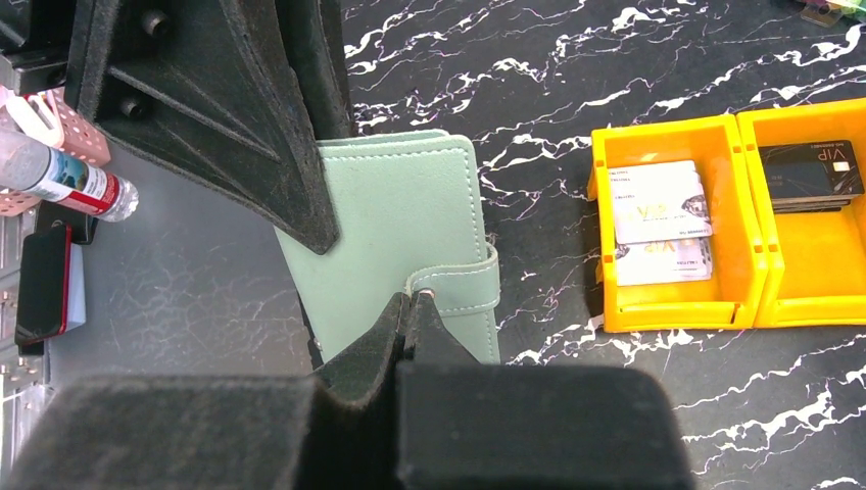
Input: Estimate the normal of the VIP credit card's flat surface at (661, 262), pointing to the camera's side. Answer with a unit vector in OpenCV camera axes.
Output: x=-0.24, y=-0.20, z=-0.95
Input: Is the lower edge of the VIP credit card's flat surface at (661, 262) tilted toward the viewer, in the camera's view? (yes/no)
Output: yes
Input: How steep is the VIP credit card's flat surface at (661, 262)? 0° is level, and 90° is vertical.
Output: 5°
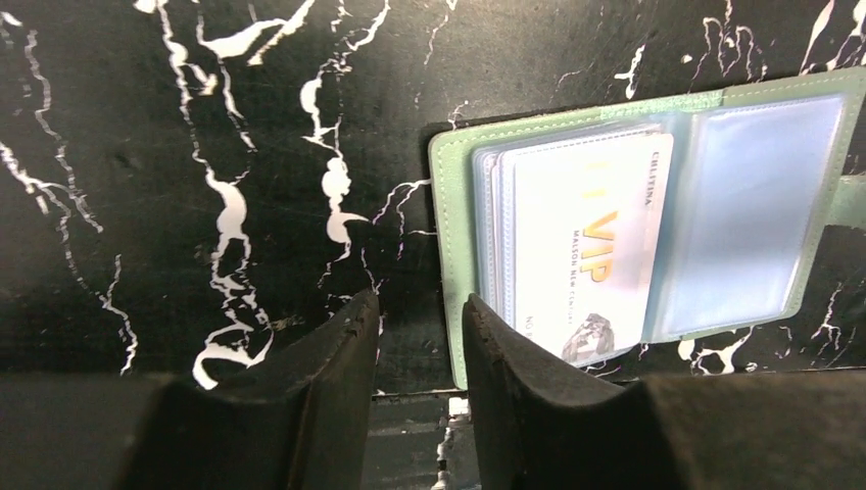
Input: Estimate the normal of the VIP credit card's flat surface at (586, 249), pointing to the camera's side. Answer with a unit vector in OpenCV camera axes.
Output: x=0.19, y=0.45, z=-0.87
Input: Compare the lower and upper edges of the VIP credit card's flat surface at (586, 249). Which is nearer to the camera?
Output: upper
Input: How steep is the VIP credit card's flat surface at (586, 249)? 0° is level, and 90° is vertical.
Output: 1°
